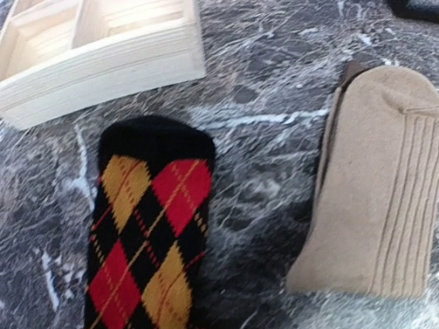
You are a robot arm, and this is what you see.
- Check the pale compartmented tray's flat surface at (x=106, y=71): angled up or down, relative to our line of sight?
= down
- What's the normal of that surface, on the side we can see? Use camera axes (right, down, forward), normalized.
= (0.15, 0.91, -0.38)
